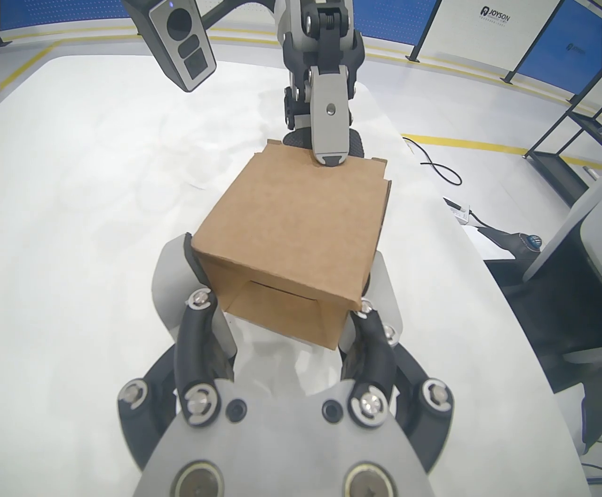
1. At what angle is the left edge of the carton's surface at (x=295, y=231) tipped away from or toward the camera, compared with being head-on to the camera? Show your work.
Normal (right, down, forward): x=0.04, y=-0.59, z=-0.80
Result: 1 degree toward the camera.
